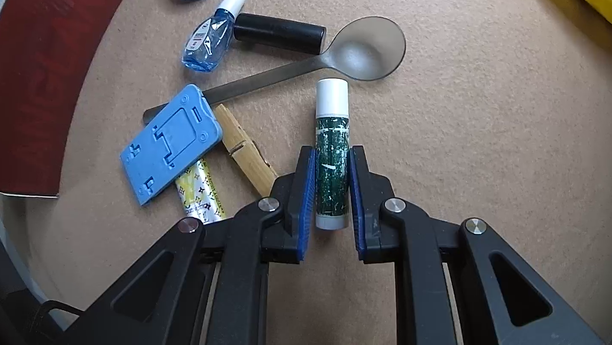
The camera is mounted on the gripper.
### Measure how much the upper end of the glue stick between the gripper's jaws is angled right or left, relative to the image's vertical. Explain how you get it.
Ends: upper x=333, y=78; lower x=331, y=229
Result: Right by 1 degree

